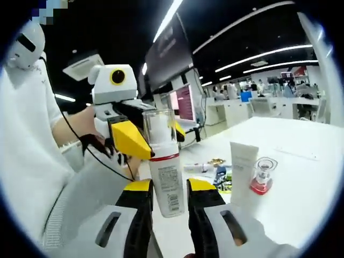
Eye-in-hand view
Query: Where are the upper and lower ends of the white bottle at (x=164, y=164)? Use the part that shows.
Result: (x=158, y=110) and (x=172, y=216)
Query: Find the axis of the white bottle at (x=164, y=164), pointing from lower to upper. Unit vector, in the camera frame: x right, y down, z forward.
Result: (-0.11, -0.99, -0.07)
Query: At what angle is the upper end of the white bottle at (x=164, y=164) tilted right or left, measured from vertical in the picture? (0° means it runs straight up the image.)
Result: 8° left
